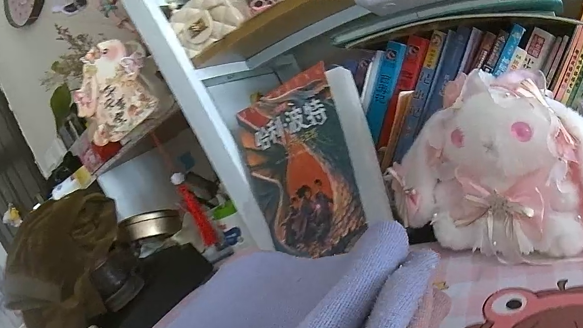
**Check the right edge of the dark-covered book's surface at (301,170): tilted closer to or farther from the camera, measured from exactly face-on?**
closer

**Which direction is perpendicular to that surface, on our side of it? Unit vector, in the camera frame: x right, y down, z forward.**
(-0.72, 0.12, -0.68)

